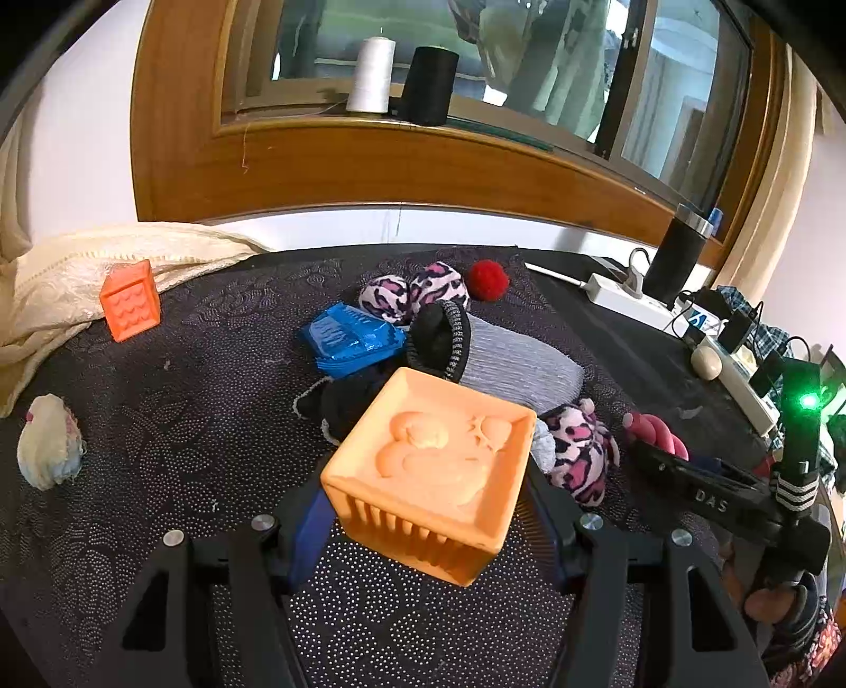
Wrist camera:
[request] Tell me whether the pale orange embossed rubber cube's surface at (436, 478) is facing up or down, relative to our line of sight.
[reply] up
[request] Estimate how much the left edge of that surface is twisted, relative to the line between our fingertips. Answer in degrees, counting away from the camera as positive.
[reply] -3
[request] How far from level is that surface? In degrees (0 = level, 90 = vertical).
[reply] 6 degrees
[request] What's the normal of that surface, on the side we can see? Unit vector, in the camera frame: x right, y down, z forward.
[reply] x=0.06, y=-0.77, z=-0.63
